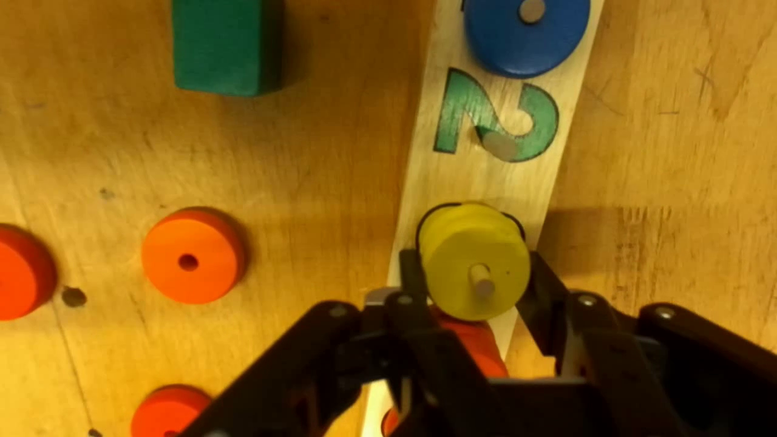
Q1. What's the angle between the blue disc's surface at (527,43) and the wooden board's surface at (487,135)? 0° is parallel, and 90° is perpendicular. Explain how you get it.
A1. Normal (right, down, forward): (-0.01, 0.28, -0.96)
Other normal: (0.02, 0.32, -0.95)
Result: 3 degrees

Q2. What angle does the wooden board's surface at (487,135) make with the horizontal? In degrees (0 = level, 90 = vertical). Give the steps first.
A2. Normal (right, down, forward): (0.02, 0.32, -0.95)
Up: (0.03, 0.33, -0.95)
Result: 1 degree

